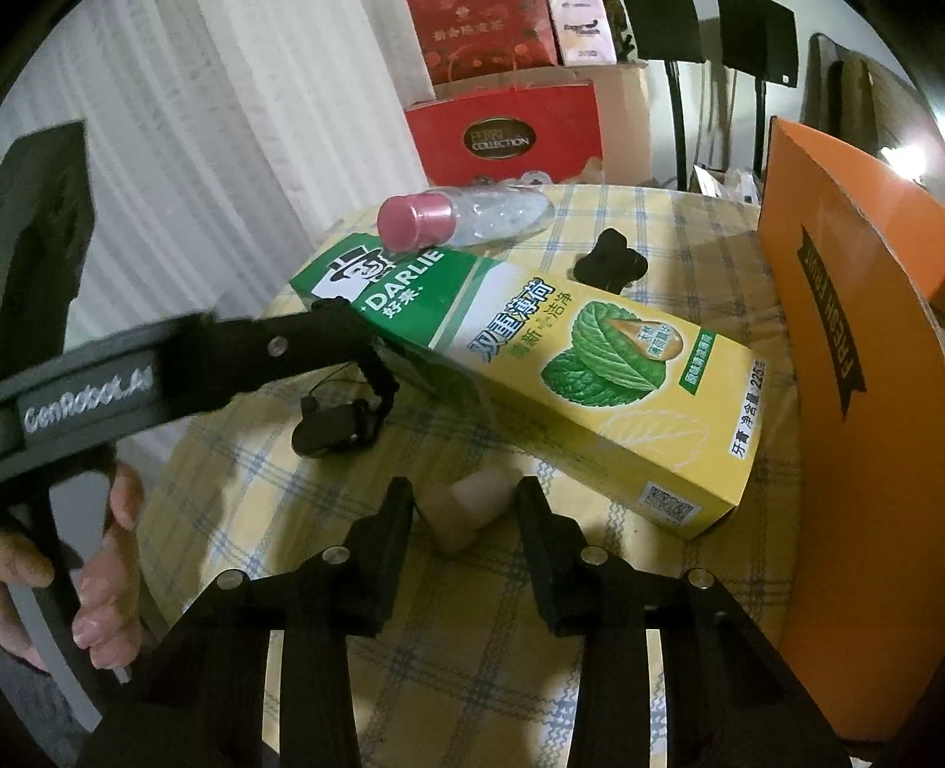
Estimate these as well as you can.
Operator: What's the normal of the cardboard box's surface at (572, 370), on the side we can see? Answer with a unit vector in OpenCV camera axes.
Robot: (-0.24, -0.59, -0.77)
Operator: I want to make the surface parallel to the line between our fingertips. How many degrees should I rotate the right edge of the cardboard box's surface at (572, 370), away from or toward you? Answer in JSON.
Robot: {"turn": "away", "degrees": 15}
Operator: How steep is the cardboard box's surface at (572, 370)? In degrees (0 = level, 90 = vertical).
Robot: 1°
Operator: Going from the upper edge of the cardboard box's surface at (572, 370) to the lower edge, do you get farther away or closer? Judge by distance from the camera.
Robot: Closer
